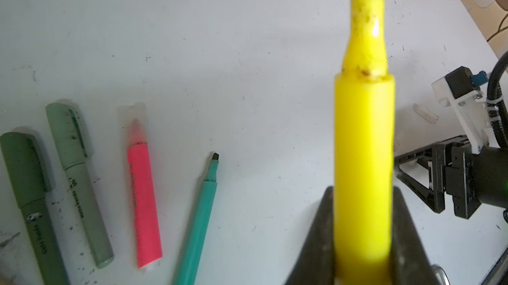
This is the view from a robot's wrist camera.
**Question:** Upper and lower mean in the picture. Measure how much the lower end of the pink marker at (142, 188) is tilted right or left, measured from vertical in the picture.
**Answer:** 6 degrees right

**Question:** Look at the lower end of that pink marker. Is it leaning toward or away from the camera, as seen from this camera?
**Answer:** toward

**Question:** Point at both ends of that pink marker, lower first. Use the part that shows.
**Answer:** (151, 264) and (135, 119)

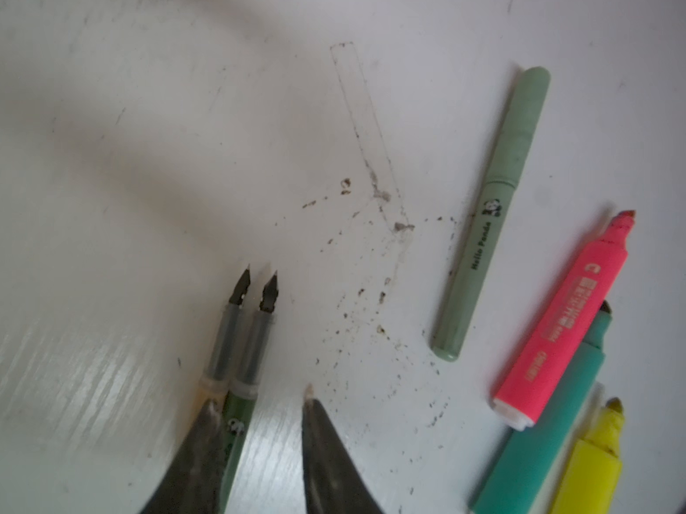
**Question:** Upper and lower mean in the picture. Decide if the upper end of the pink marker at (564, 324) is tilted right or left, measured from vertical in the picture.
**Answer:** right

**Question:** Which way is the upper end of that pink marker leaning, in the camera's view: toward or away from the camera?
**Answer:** away

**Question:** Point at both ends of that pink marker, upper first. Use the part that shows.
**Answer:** (629, 210) and (508, 424)

